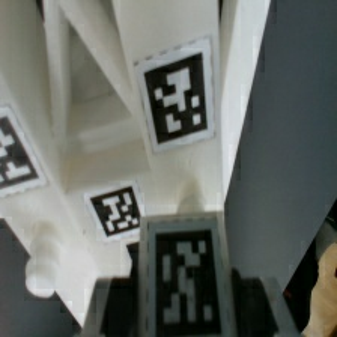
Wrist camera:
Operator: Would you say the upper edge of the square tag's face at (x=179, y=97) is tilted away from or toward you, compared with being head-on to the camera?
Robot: Toward.
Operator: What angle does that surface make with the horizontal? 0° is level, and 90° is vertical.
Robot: 3 deg.
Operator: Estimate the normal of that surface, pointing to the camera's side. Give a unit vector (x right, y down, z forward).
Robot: [0.05, 0.74, -0.67]
